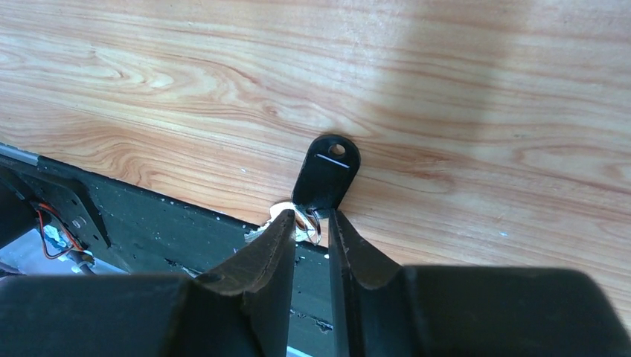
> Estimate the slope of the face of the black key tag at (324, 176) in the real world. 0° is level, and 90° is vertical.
4 deg.
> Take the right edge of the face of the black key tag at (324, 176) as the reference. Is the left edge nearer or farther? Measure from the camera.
Farther.
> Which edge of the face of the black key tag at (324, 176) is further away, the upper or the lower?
Lower.
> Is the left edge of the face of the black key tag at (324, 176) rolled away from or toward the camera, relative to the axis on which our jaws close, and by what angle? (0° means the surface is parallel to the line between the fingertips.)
22 deg away.
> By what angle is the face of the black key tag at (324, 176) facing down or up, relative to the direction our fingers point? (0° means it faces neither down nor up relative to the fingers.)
18 deg up.
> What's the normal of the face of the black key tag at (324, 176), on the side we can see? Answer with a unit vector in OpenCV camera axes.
x=-0.38, y=0.51, z=-0.77
